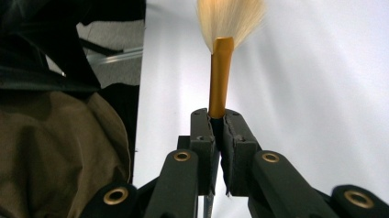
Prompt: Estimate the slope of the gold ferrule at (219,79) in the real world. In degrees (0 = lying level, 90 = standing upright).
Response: 64°

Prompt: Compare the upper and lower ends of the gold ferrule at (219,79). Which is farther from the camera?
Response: the lower end

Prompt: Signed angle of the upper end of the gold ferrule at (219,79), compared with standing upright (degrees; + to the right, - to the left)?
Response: 12

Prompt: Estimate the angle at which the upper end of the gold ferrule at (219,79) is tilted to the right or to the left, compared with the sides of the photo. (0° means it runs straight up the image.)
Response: 5° to the right

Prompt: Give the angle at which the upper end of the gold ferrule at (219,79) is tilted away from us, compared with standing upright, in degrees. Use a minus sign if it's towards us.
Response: 24

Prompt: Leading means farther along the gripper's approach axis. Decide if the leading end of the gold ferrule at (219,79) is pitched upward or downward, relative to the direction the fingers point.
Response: downward

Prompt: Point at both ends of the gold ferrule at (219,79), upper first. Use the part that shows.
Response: (223,37) and (215,118)

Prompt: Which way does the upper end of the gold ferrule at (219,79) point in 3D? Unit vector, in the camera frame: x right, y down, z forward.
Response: x=0.01, y=-0.82, z=-0.57

